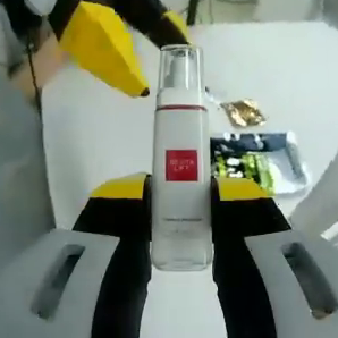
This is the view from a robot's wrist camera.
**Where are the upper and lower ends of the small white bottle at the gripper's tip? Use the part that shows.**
(180, 45) and (181, 270)

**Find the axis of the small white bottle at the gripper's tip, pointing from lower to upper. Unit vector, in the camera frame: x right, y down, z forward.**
x=0.01, y=-0.99, z=0.15

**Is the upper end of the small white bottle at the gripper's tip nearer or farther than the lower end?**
Farther

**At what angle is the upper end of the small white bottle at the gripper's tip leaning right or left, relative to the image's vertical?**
0°

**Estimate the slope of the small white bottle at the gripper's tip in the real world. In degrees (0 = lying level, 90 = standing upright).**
26°

